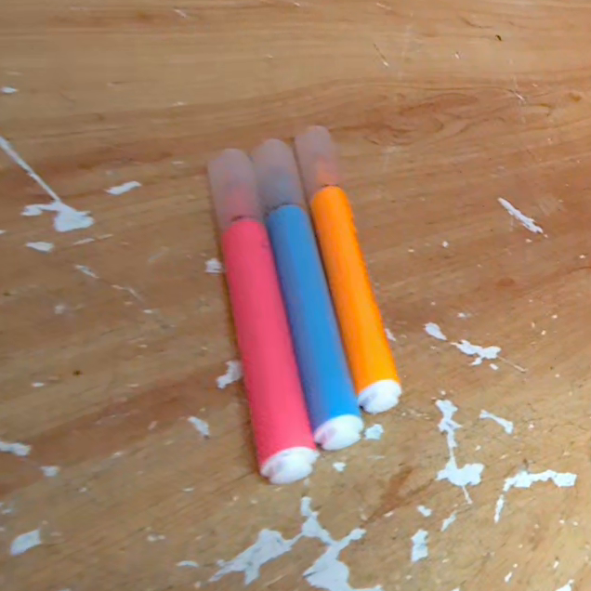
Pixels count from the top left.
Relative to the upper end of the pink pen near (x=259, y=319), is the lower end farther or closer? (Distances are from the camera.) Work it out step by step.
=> Ends: lower (x=292, y=482); upper (x=225, y=150)
Axis, upper to lower (right, down, forward): (0.17, 0.79, -0.59)
Result: closer
